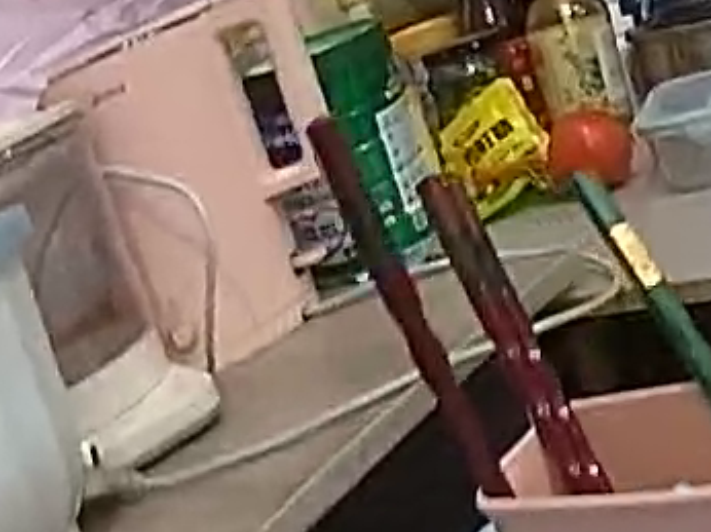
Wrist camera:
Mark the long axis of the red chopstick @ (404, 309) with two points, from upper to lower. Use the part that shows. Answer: (315, 117) and (502, 499)
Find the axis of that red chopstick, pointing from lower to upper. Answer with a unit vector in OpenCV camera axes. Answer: x=-0.45, y=-0.86, z=-0.24
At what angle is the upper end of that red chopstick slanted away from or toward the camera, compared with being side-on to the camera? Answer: 17° toward.
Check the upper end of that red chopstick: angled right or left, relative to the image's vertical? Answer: Left.
